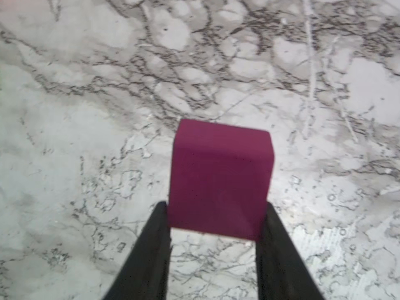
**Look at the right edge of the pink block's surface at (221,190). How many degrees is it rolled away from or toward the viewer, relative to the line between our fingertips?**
5° toward the viewer.

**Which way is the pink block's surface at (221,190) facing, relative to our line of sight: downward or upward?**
Downward.

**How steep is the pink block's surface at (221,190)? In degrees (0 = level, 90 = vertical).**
6°.

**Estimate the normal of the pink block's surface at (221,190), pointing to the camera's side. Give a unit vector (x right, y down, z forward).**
x=-0.11, y=0.48, z=-0.87

